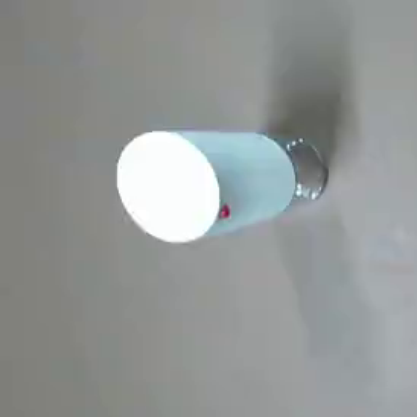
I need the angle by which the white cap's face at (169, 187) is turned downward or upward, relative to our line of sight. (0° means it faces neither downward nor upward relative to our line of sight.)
6 deg down.

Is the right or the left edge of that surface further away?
Left.

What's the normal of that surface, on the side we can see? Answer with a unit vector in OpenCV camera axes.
x=-0.48, y=0.12, z=-0.87

